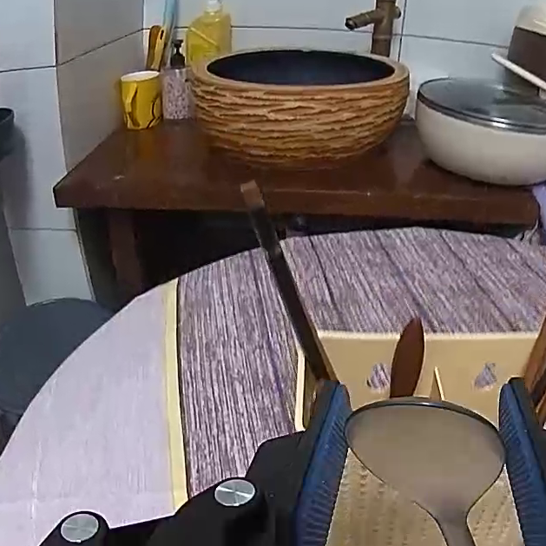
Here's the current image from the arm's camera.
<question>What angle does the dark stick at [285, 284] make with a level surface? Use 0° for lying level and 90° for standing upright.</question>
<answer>71°</answer>
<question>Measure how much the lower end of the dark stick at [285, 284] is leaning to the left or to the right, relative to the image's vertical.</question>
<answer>22° to the right</answer>
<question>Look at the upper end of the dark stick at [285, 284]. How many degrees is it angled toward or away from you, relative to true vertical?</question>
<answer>6° away from me</answer>
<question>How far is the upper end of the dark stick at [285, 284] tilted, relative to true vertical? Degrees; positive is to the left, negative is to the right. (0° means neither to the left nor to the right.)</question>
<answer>18</answer>
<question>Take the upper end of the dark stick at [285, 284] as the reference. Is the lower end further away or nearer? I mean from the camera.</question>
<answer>further away</answer>
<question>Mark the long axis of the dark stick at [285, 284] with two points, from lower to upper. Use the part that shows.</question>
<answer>[328, 384] and [247, 182]</answer>
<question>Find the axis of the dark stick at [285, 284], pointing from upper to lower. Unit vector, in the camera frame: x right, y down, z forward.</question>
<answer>x=0.34, y=0.84, z=0.43</answer>
